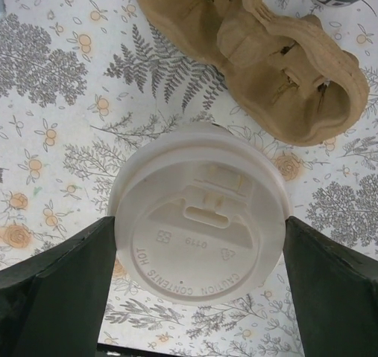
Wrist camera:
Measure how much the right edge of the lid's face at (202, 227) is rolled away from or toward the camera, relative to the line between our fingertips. 1 degree away
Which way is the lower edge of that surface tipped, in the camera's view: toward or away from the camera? away
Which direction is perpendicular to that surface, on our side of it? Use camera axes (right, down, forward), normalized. (-0.02, 0.37, -0.93)
